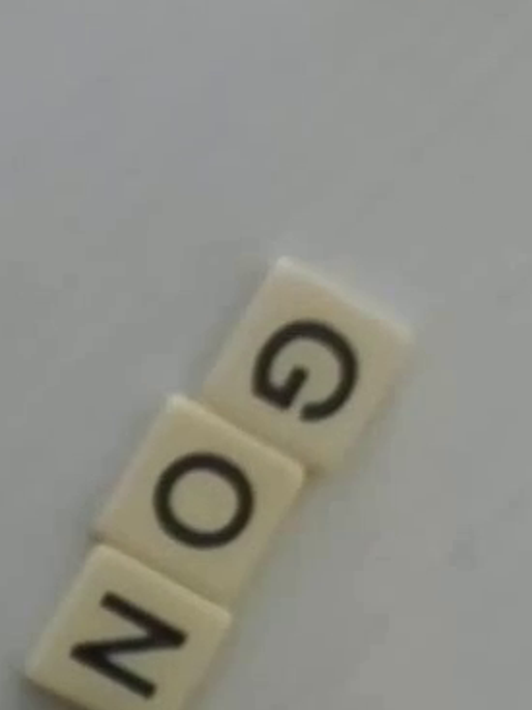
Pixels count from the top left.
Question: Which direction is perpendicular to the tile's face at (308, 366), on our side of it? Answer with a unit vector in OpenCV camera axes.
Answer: (0.27, -0.02, -0.96)

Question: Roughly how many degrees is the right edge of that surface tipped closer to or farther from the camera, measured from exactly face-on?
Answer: farther by 17°

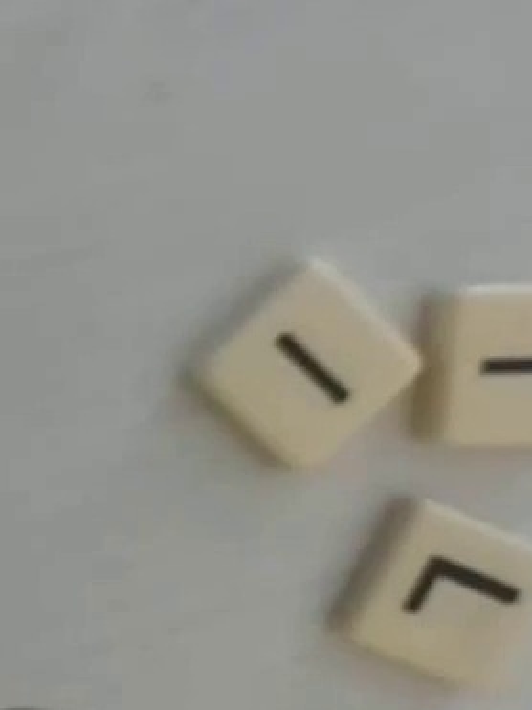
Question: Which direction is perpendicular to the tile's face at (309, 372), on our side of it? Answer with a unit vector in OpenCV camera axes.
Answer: (0.41, 0.08, -0.91)

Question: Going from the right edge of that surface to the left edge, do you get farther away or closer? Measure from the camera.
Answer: closer

